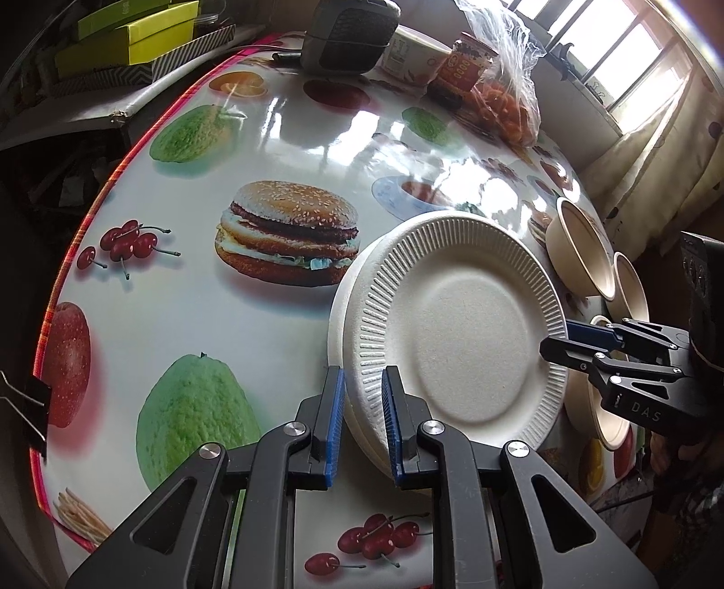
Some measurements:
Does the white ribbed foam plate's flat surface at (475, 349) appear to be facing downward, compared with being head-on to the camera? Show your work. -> Normal (right, down, forward): [0.29, -0.29, -0.91]
Result: no
